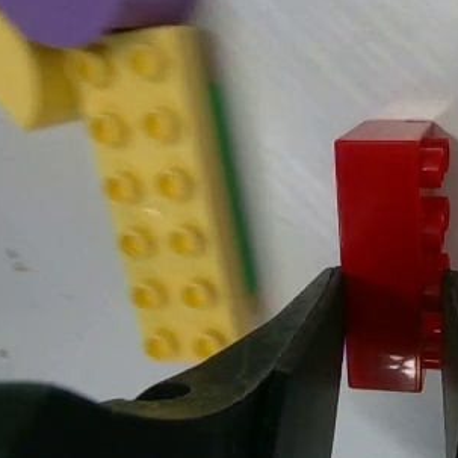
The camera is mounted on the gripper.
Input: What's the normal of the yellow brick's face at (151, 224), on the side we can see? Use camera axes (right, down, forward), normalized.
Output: [-0.41, 0.33, -0.85]
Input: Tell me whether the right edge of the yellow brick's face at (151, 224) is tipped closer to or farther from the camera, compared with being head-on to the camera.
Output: closer
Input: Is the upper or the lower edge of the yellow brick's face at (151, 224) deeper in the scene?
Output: lower
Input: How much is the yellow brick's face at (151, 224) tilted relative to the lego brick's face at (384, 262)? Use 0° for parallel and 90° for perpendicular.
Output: 1 deg
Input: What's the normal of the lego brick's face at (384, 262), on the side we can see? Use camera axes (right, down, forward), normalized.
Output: [-0.40, 0.33, -0.85]
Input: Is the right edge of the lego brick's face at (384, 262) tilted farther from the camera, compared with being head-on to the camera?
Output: no
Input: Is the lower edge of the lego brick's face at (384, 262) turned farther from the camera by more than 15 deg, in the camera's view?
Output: yes
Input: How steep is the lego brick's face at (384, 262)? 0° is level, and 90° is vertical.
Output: 4 deg
